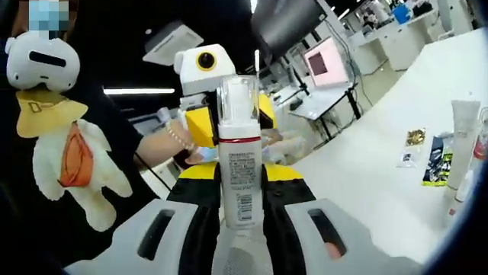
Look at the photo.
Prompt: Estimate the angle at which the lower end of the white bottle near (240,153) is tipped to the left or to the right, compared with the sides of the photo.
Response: To the right by 1°

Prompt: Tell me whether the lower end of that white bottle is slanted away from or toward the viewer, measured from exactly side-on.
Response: Away from the viewer

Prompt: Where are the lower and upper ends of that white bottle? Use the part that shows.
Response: (242,229) and (238,76)

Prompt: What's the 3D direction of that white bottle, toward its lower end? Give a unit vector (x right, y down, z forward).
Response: x=0.02, y=0.99, z=0.13

